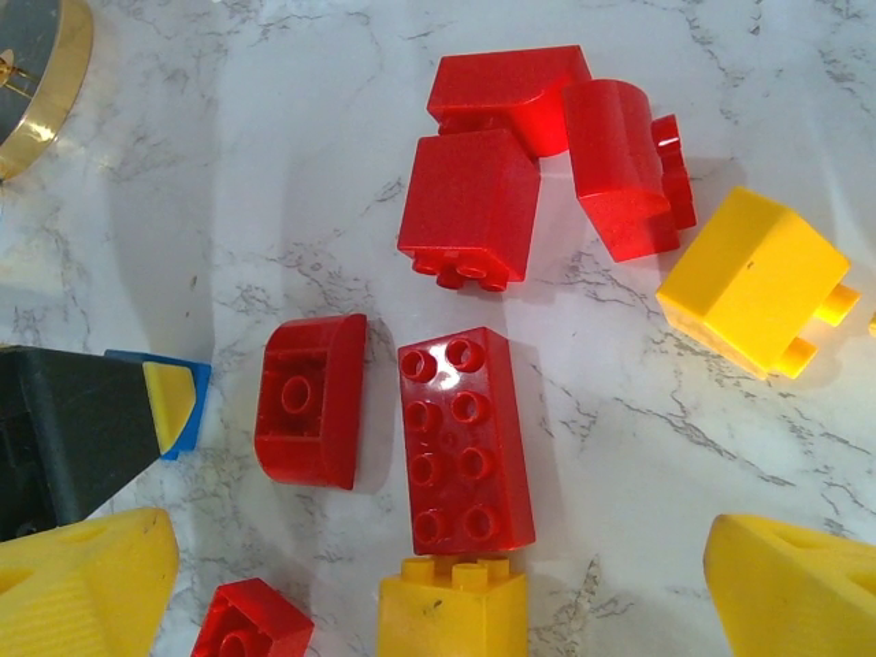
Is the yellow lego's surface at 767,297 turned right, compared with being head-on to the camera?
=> Yep.
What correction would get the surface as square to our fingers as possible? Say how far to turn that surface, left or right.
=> Turn it 10 deg left.
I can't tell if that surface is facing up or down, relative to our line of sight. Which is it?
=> Down.
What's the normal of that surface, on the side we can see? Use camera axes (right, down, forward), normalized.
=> x=0.16, y=0.25, z=-0.96
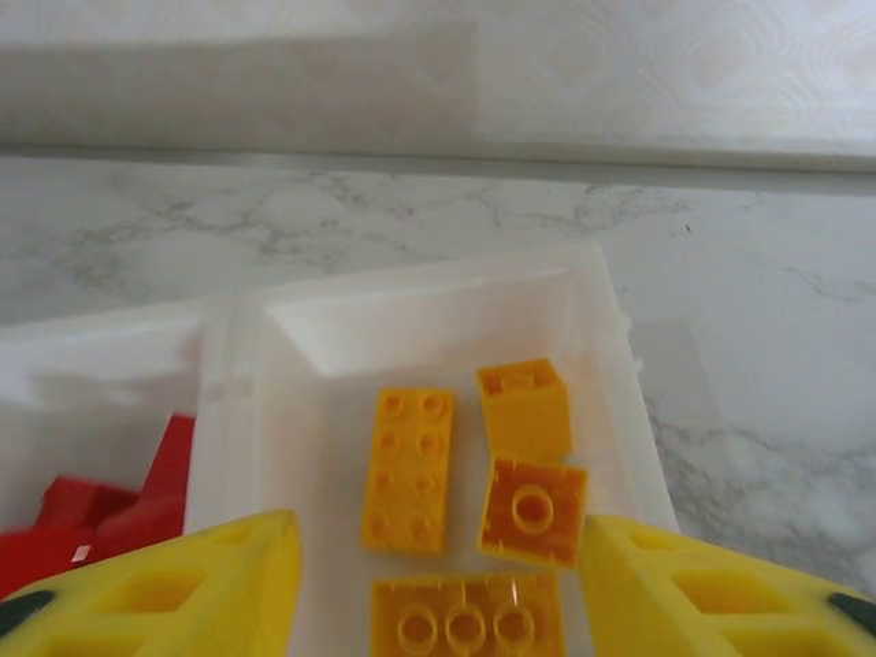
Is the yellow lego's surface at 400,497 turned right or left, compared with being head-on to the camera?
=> Left.
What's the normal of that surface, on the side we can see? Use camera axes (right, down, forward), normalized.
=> x=-0.09, y=-0.51, z=-0.86
